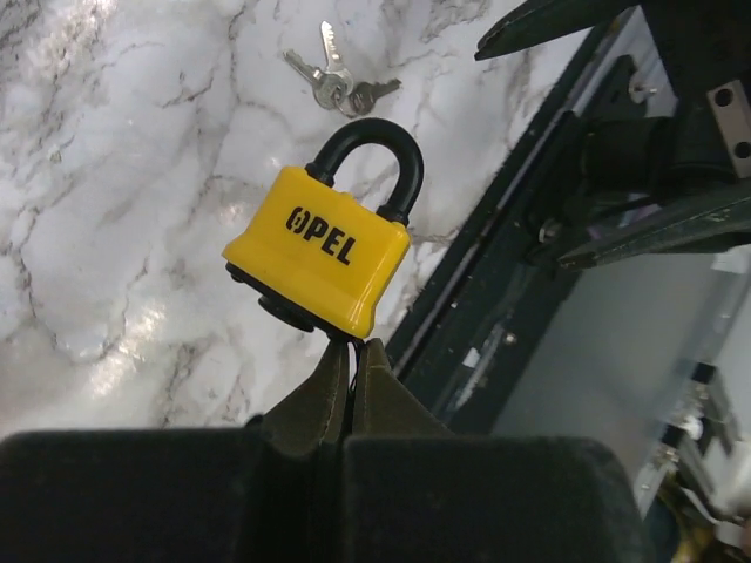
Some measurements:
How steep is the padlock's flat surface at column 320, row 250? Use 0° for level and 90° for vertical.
43 degrees
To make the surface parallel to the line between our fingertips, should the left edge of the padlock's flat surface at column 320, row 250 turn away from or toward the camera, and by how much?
turn it 2 degrees toward the camera
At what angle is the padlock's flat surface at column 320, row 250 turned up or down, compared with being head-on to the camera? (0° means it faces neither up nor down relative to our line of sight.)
13 degrees up
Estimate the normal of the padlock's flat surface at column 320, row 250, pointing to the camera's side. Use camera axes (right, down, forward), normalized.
x=-0.05, y=-0.16, z=-0.99
